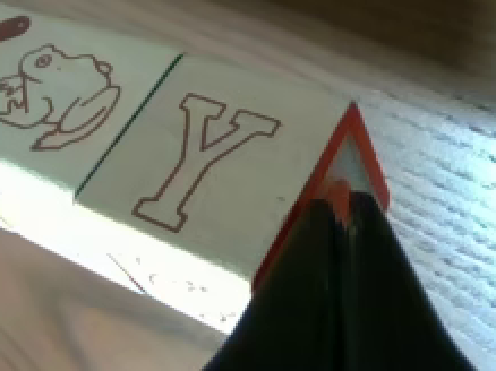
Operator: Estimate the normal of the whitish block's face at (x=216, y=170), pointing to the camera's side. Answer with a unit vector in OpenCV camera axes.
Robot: (-0.24, -0.52, -0.82)
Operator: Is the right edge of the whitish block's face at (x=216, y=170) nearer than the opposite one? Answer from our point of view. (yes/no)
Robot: yes
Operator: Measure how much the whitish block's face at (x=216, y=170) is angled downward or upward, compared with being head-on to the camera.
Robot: 34 degrees up
